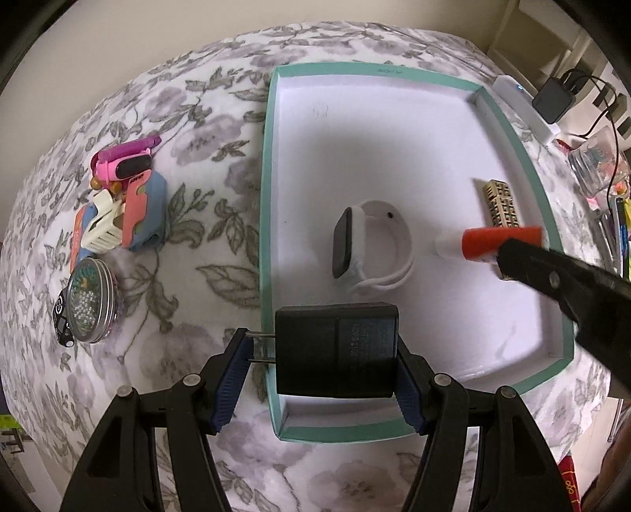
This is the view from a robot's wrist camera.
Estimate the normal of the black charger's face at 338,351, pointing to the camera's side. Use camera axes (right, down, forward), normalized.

x=-0.09, y=-0.19, z=-0.98

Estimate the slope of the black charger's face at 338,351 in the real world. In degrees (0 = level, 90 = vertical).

6°.

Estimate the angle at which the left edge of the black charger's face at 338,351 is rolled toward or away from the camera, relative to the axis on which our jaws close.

Away from the camera by 6°.

